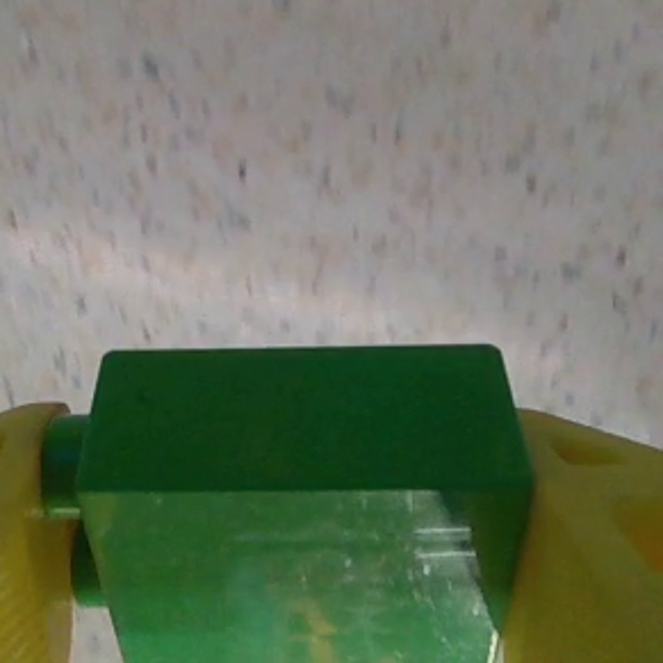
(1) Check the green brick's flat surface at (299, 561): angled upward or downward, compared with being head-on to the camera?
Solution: downward
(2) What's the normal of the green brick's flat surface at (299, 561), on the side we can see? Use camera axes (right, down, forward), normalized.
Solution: x=0.03, y=0.67, z=-0.74
